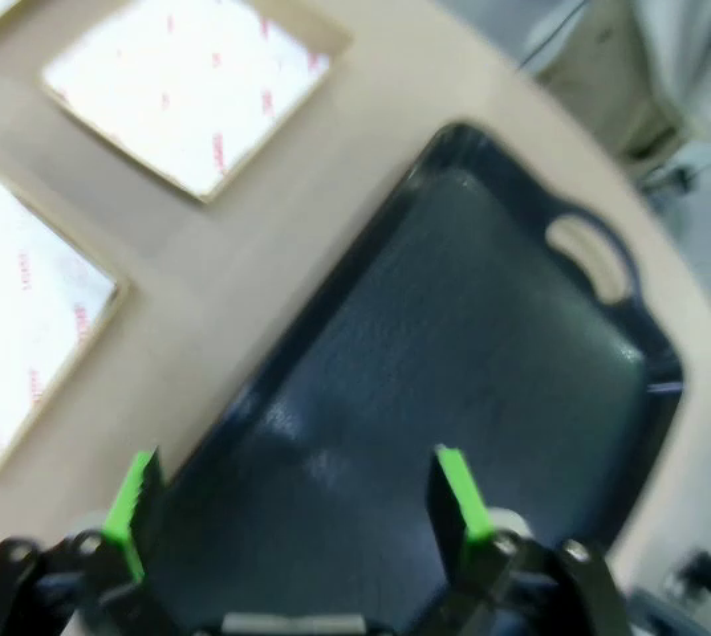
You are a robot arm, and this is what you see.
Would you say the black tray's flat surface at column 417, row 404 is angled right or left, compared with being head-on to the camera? right
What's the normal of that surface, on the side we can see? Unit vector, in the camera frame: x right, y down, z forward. [0.31, -0.09, -0.95]
